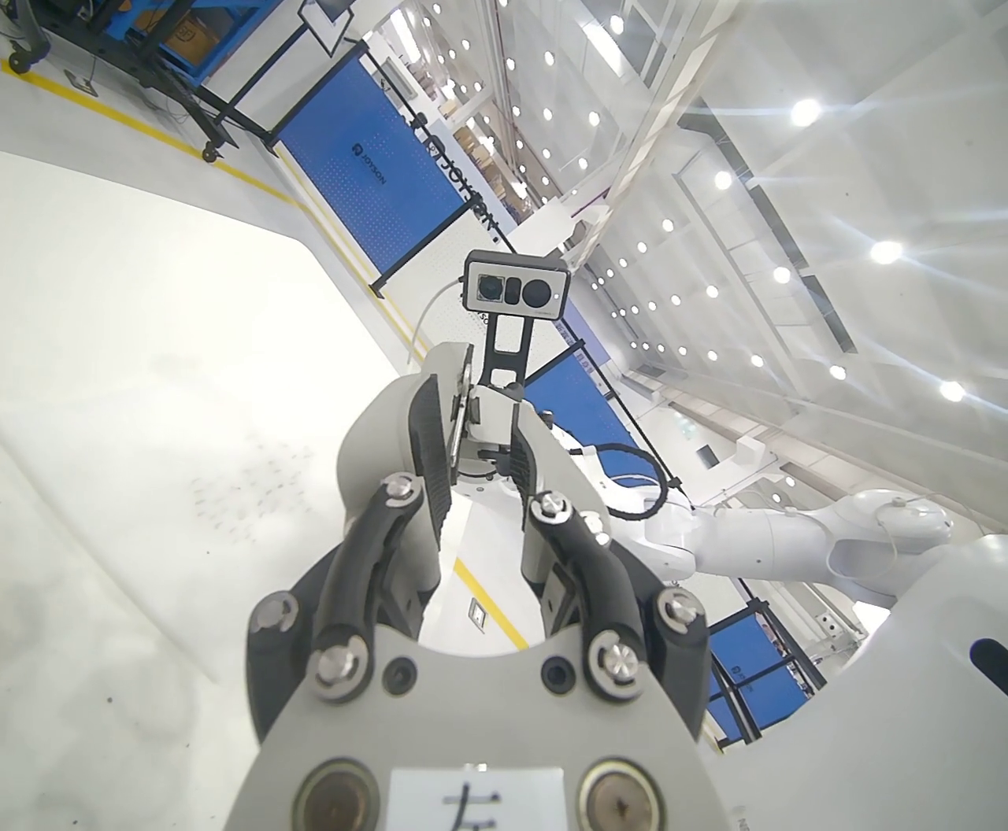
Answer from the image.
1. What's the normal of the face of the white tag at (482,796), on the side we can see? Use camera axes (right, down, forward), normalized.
[0.02, -0.79, -0.62]
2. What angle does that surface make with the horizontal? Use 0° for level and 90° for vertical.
57 deg
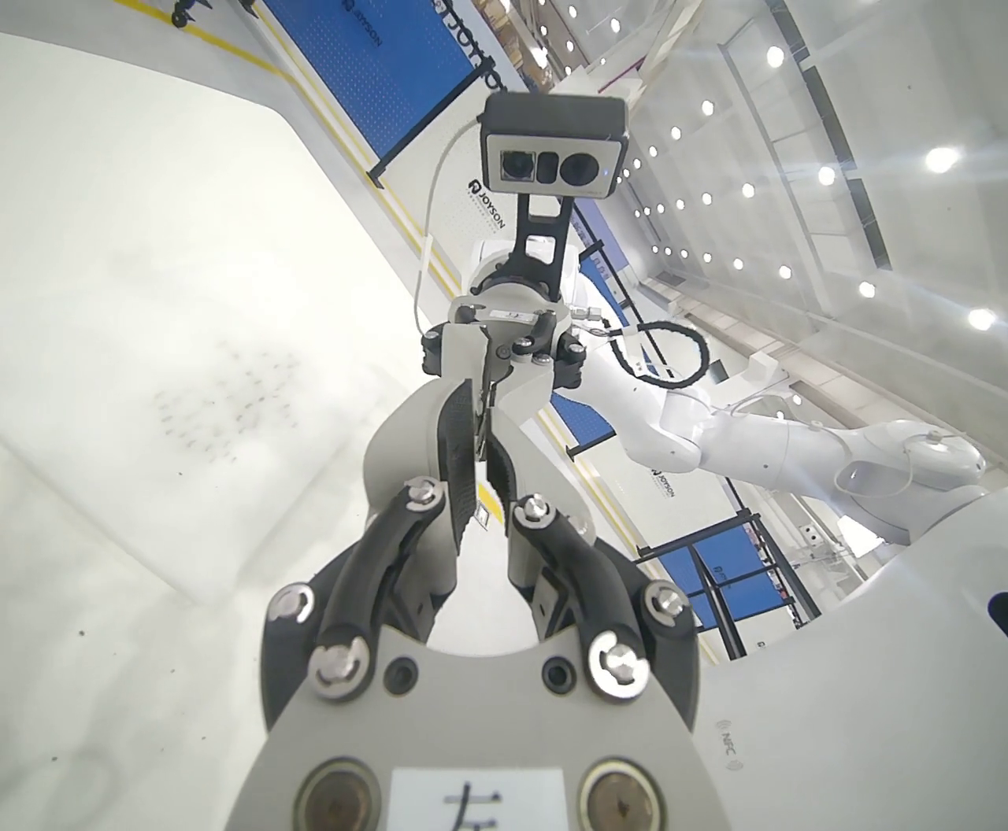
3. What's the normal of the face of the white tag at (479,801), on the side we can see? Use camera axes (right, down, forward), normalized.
[0.03, -0.65, -0.76]
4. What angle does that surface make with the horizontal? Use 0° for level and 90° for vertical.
56 deg
